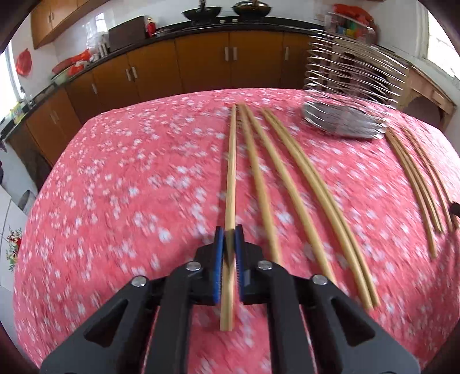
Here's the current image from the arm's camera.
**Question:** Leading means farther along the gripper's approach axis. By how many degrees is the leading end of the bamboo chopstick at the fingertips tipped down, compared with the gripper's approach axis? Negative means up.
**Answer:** -36

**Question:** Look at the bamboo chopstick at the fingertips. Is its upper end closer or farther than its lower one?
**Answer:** Farther

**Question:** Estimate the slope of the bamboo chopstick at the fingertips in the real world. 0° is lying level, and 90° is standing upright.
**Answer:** 1°

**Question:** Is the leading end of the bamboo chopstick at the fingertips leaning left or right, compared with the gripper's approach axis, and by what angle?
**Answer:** 2° right

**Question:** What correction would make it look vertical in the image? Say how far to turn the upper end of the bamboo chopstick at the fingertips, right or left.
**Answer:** Turn it 2° left

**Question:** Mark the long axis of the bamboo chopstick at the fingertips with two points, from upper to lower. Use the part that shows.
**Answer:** 233,105 and 226,330

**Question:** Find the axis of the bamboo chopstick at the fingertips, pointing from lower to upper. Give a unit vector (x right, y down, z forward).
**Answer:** [0.03, -0.78, 0.62]

